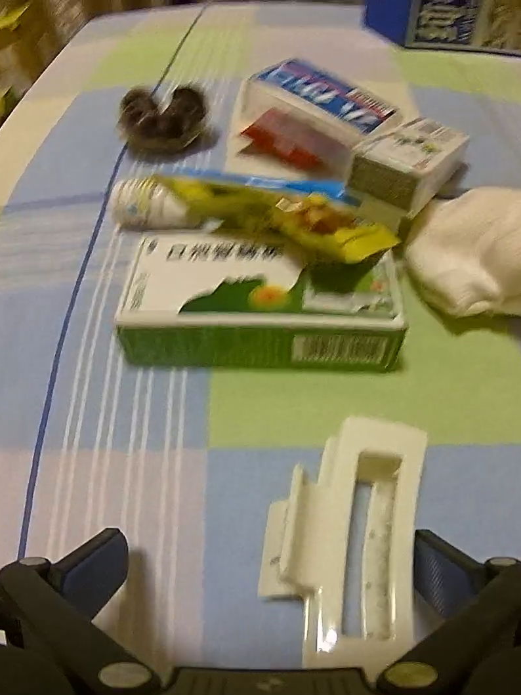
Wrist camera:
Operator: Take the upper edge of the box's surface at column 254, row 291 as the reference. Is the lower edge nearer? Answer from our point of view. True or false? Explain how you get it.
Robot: Normal (right, down, forward): [-0.02, -0.59, -0.81]
Result: true
